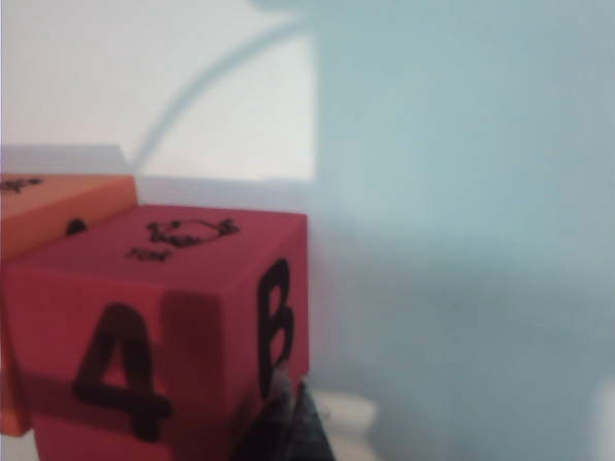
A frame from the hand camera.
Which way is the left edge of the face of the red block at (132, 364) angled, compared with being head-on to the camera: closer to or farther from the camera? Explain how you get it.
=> Normal (right, down, forward): (-0.28, 0.28, -0.92)
Result: farther from the camera
